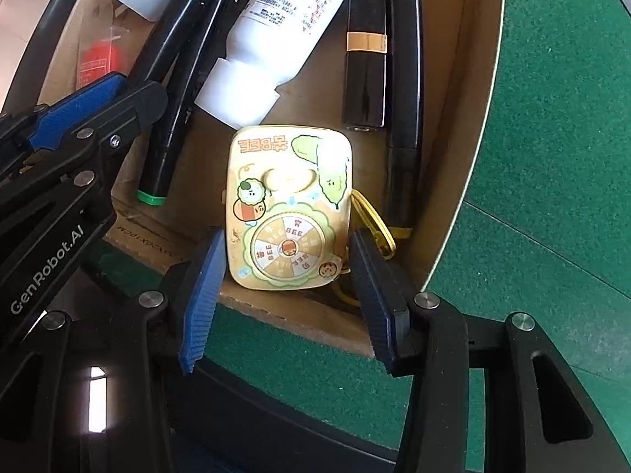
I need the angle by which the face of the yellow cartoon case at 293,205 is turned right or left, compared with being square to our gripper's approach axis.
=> Right by 7°.
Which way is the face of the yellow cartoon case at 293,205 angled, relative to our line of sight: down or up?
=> Down.
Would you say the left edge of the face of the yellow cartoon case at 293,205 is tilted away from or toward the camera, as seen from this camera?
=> Toward the camera.
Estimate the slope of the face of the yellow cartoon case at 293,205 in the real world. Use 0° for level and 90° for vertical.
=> 21°.
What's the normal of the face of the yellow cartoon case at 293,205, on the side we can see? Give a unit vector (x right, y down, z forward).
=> (0.20, 0.27, -0.94)
